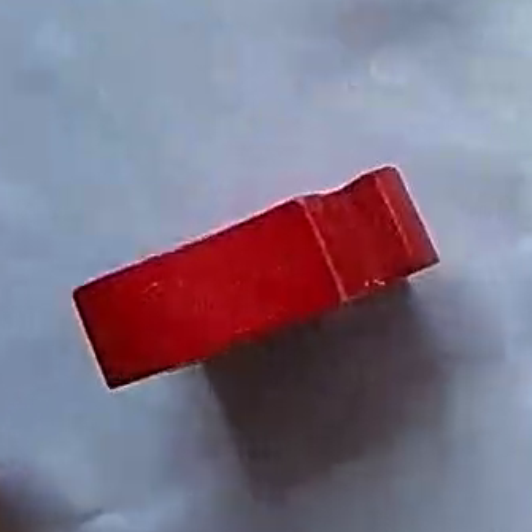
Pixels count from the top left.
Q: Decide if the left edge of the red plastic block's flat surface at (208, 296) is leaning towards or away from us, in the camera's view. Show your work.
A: Normal (right, down, forward): x=-0.28, y=0.13, z=-0.95
Result: Away.
